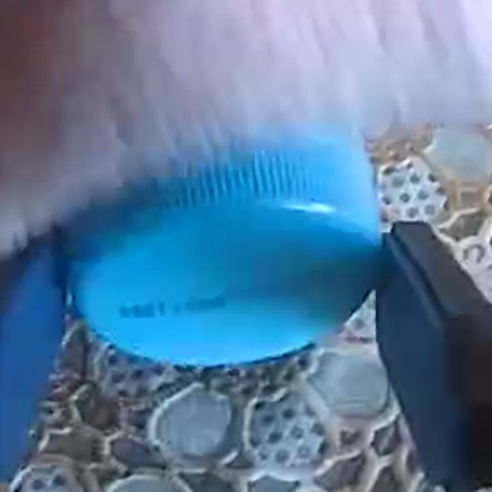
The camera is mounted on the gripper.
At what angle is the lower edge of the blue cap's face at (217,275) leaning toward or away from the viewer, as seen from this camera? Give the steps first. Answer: Normal (right, down, forward): (0.08, 0.73, -0.68)
Result: 49 degrees away
